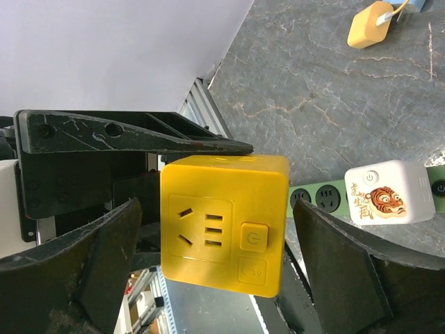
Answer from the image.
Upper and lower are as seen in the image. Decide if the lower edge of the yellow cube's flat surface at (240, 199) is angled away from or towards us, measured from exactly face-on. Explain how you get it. Normal (right, down, forward): [-0.23, 0.13, -0.96]
Result: Away.
